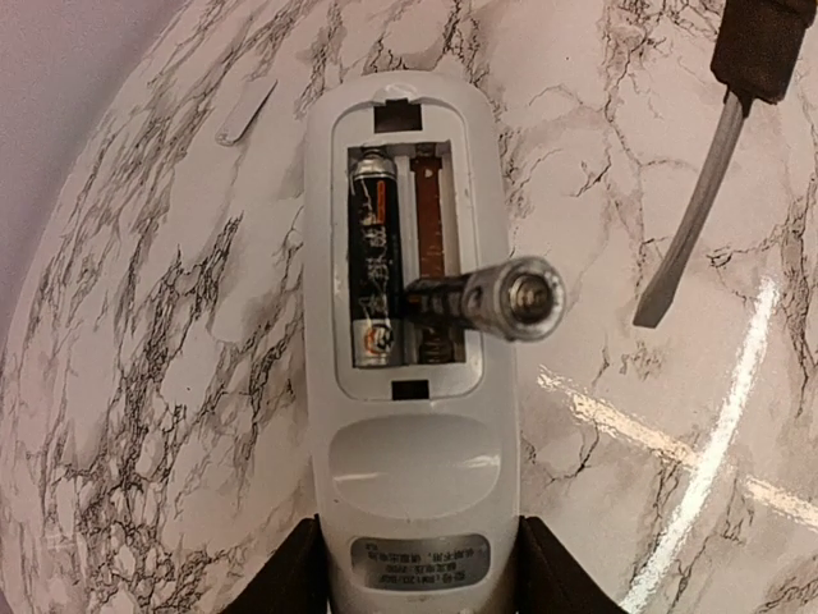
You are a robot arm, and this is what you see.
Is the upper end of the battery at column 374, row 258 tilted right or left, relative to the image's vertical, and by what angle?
1° left.
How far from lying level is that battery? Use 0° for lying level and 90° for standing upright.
8°.
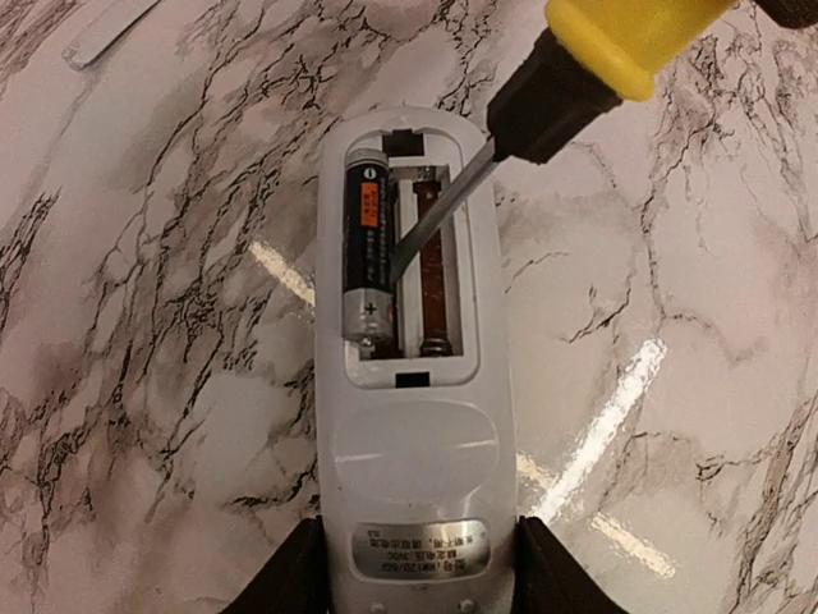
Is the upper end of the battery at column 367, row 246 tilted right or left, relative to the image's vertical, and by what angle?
1° right.
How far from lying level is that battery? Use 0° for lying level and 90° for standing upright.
5°.
